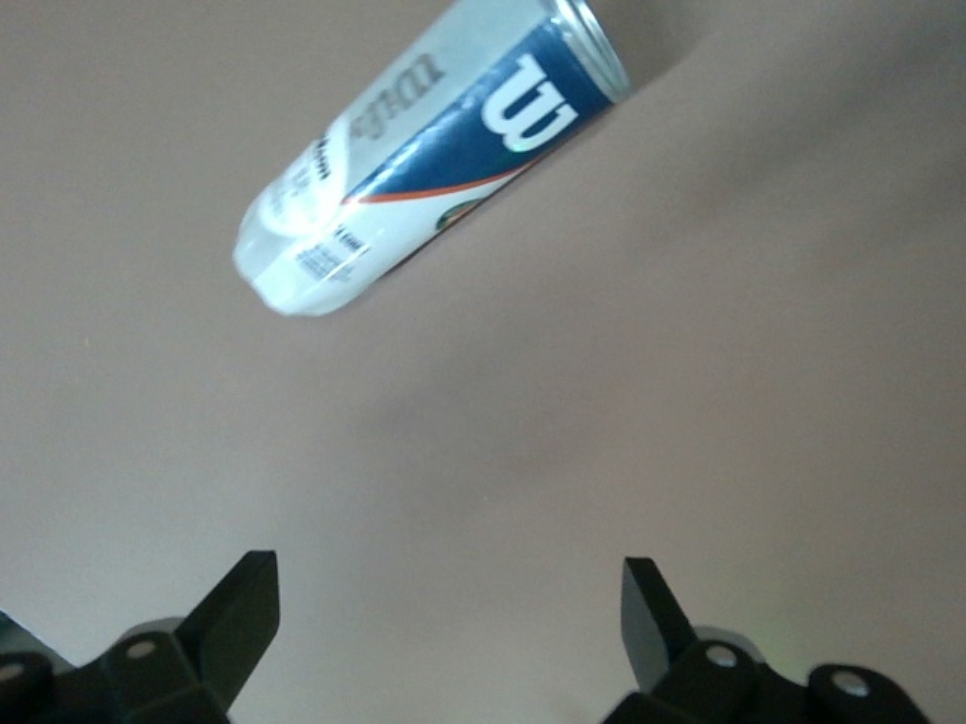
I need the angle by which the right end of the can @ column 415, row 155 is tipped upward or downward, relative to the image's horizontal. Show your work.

Ends: right column 592, row 8; left column 254, row 290
Result: upward by 40 degrees

